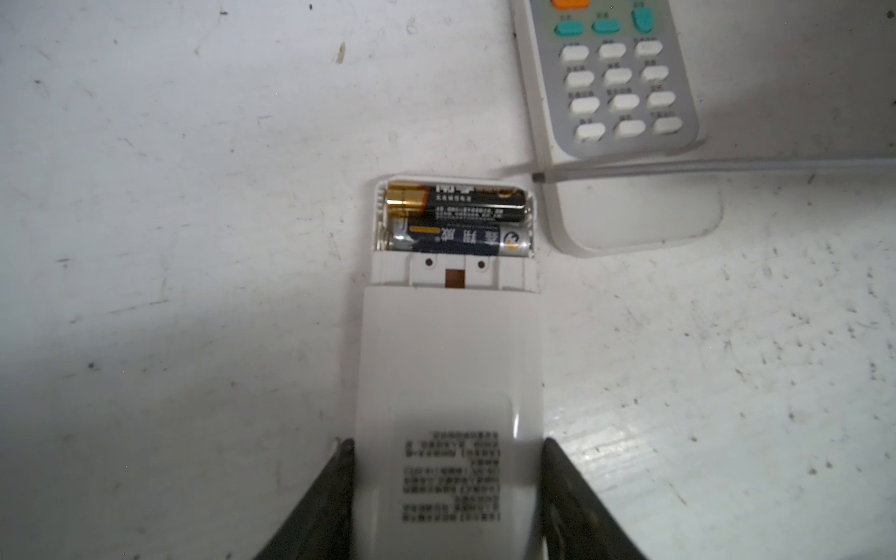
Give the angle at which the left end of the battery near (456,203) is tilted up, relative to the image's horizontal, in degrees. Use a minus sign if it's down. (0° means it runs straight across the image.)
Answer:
4
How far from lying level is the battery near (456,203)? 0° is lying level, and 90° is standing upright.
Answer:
0 degrees.
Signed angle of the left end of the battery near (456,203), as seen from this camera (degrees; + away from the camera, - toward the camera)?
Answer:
-5
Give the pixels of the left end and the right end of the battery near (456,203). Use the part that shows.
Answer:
(385,199) and (527,207)
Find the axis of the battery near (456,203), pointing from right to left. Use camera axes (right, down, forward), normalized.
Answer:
(-1.00, -0.04, -0.06)
